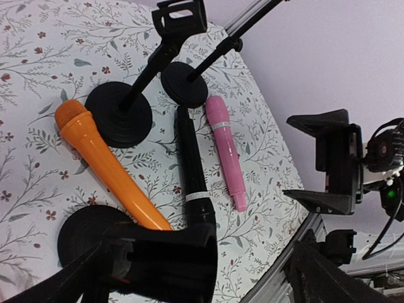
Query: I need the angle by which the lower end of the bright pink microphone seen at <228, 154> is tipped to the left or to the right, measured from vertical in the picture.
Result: to the right by 15 deg
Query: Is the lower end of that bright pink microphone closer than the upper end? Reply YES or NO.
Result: YES
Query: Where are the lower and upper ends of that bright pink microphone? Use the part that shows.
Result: <242, 211> and <212, 97>
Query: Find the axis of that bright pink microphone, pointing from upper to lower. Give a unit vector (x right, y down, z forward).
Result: x=0.23, y=0.95, z=-0.20
